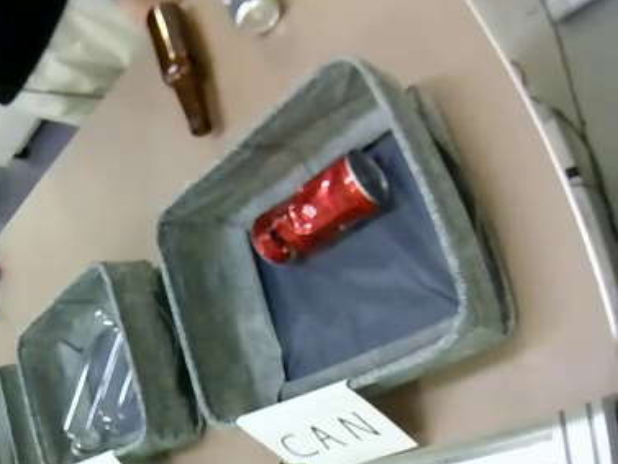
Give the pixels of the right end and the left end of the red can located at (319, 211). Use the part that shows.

(380, 169) and (258, 254)

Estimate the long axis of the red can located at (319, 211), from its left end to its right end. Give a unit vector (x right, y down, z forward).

[0.71, -0.48, -0.52]

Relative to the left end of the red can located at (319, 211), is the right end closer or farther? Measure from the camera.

closer

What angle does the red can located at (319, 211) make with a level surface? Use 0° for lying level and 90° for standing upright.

1°

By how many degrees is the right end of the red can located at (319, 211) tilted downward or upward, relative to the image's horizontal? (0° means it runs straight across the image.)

35° up

